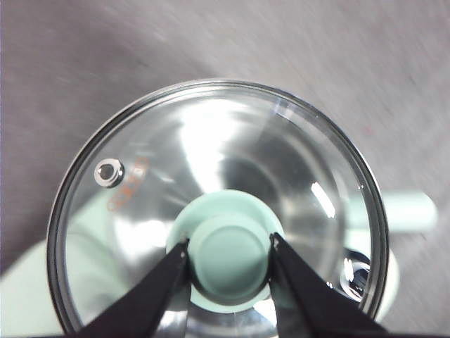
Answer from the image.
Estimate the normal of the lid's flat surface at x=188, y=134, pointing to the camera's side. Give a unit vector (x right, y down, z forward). x=0.08, y=-0.10, z=-0.99
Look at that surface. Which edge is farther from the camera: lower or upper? Upper.
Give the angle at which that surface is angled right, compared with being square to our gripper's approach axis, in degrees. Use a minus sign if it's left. 6
